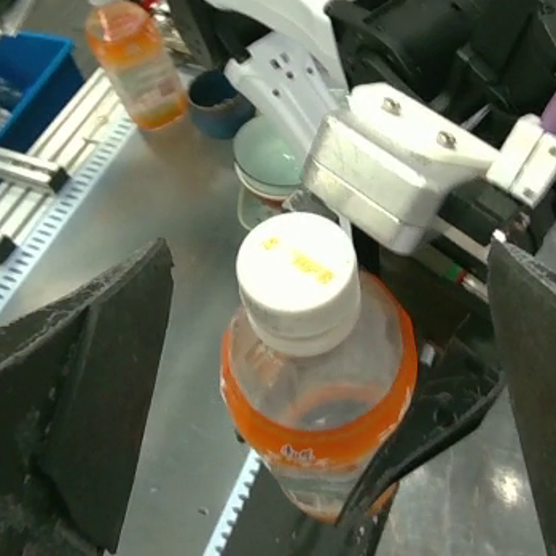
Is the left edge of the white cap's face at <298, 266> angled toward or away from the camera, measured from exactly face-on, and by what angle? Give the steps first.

Normal (right, down, forward): (-0.16, -0.43, -0.89)
Result: 9 degrees away

